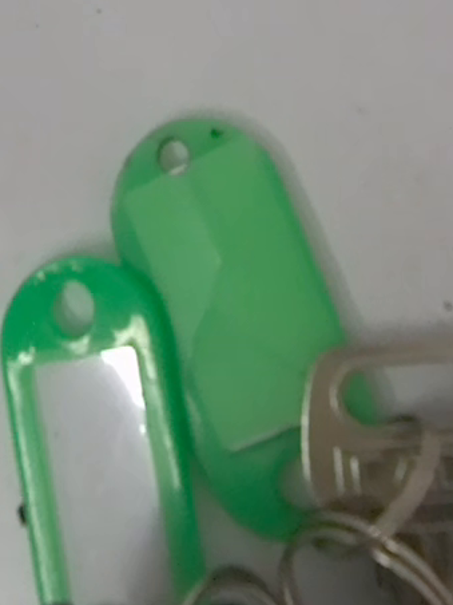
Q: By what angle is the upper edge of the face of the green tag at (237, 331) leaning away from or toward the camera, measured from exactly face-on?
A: 5 degrees toward the camera
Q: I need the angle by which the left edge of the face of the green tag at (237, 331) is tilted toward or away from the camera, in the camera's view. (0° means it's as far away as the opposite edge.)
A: 4 degrees away from the camera
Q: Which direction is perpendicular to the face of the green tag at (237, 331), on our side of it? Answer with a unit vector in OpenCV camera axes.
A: x=-0.08, y=0.06, z=-0.99
